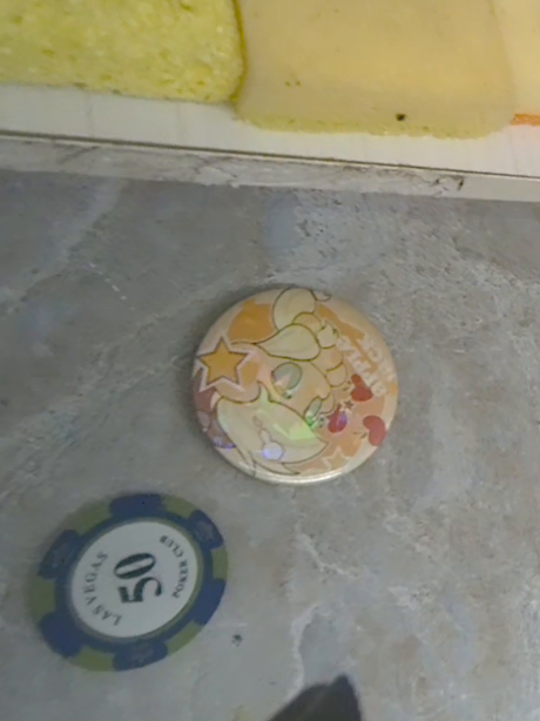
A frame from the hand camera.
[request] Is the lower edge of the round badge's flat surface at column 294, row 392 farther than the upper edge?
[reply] No
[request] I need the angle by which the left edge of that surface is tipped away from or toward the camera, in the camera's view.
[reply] 17° toward
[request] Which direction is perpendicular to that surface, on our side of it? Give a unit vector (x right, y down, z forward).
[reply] [0.27, -0.27, -0.92]
